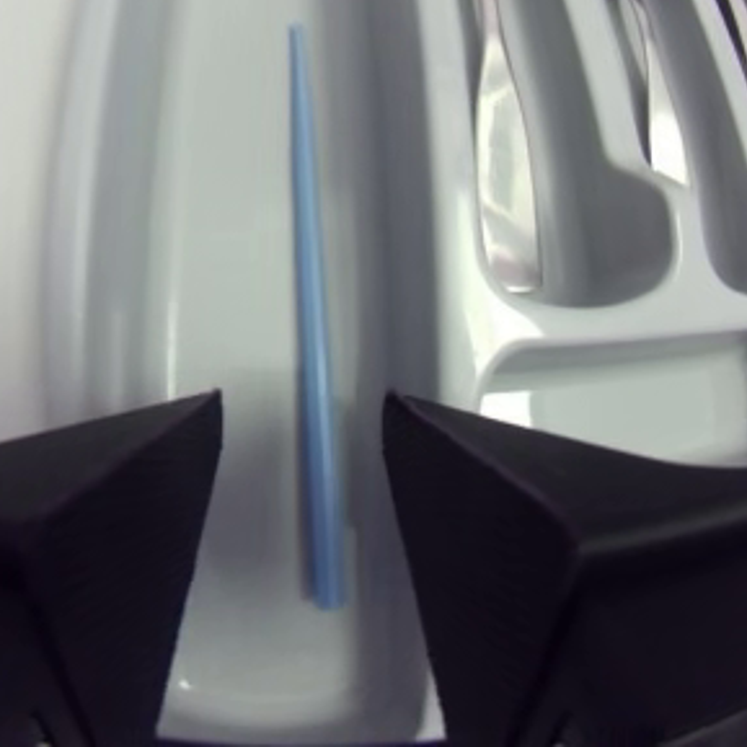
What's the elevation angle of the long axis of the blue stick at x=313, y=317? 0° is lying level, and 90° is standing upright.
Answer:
1°
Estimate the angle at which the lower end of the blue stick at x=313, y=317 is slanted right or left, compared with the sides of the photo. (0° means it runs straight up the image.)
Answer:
3° right
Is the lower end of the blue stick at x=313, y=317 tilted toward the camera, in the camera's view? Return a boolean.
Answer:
true
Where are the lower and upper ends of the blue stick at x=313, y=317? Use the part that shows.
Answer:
x=330, y=608 and x=296, y=24
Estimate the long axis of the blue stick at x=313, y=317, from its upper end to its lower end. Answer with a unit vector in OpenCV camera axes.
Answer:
x=0.08, y=0.99, z=-0.07
